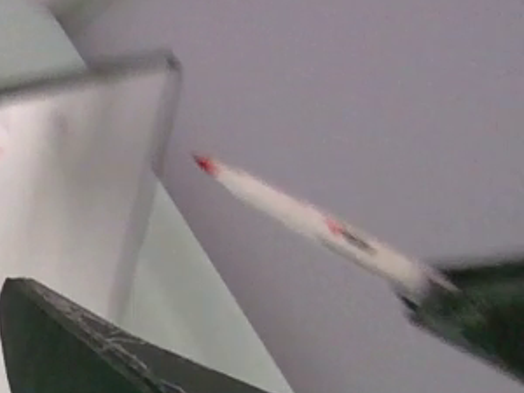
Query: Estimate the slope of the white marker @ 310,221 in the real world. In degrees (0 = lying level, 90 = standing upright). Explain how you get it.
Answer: Ends: left 193,159; right 449,294
Axis, right to left (right, down, forward): (-0.84, -0.52, -0.17)
Up: (0.81, -0.54, -0.23)
Result: 21°
